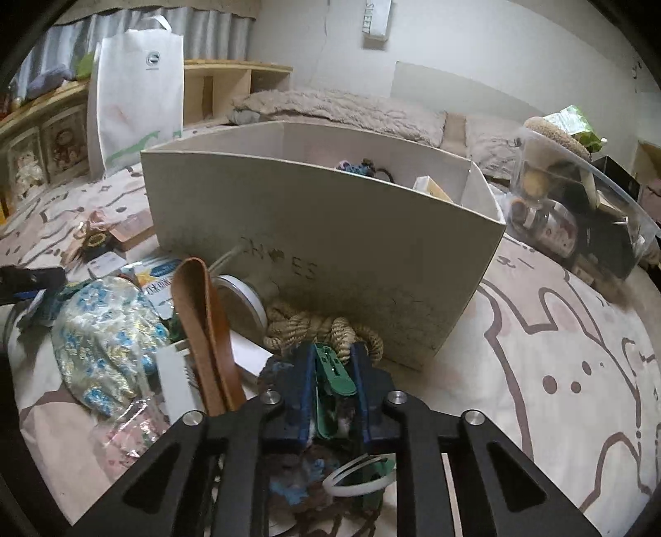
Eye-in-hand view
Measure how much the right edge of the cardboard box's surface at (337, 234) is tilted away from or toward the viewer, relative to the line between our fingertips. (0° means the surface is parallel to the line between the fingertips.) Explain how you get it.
Normal (right, down, forward): x=-0.43, y=0.49, z=-0.76
Line between the fingertips: x=1.00, y=0.00, z=-0.01
Result: toward the viewer by 25 deg
